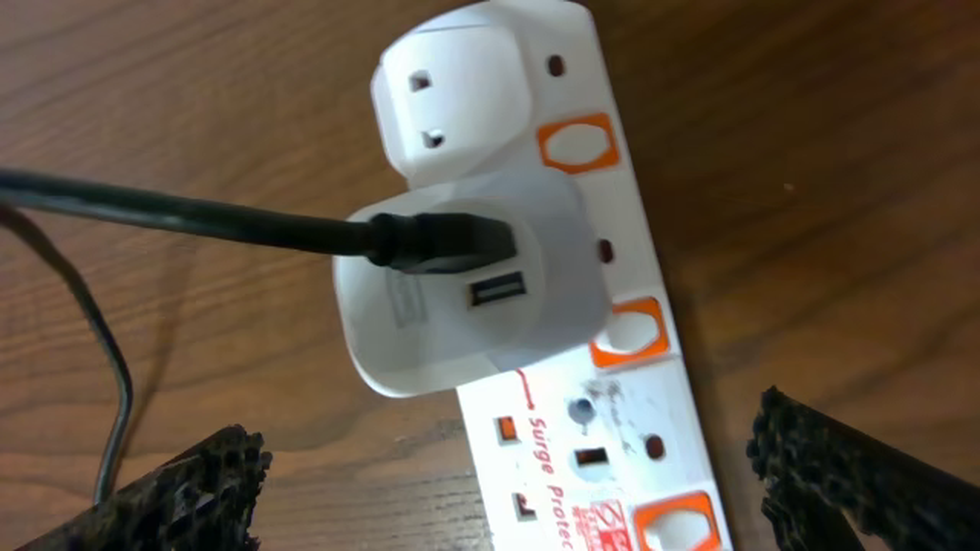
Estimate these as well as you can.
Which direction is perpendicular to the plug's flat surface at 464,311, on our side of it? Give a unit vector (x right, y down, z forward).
(-0.27, 0.02, -0.96)
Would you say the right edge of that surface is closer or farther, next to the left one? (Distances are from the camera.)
Closer.
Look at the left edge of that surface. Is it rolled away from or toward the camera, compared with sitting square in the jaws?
Away.
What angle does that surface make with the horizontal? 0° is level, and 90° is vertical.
2°.
